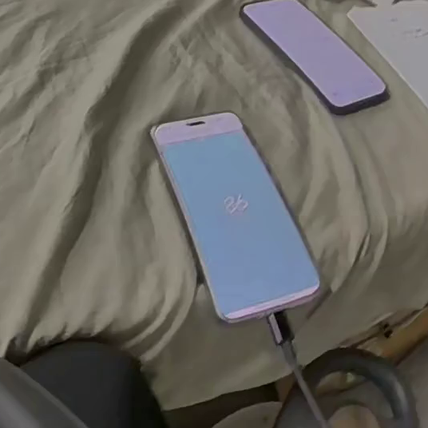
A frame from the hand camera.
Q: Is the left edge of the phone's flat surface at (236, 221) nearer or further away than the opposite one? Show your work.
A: Normal (right, down, forward): [0.24, -0.57, -0.78]
Result: nearer
